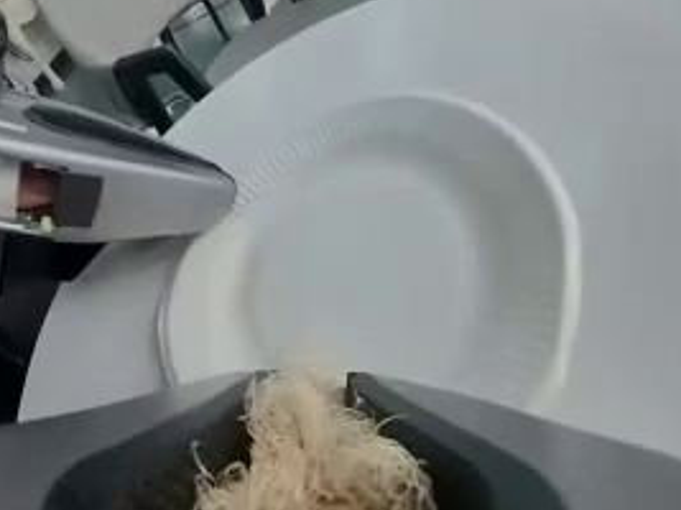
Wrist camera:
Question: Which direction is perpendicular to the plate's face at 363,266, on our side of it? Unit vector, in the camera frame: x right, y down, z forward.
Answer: (-0.30, -0.39, -0.87)

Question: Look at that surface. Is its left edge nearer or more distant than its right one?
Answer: More distant

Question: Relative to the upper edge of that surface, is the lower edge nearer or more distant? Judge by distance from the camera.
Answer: Nearer

